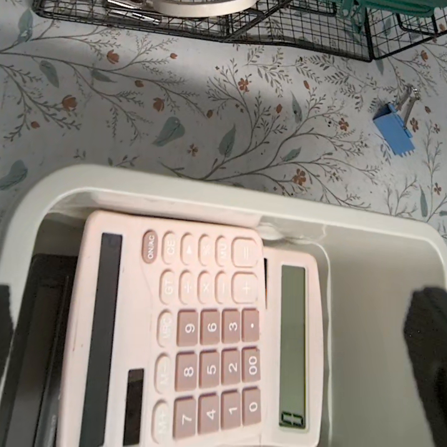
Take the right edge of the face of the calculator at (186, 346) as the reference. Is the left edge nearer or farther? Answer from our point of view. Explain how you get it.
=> Normal (right, down, forward): [0.59, -0.04, -0.80]
Result: nearer
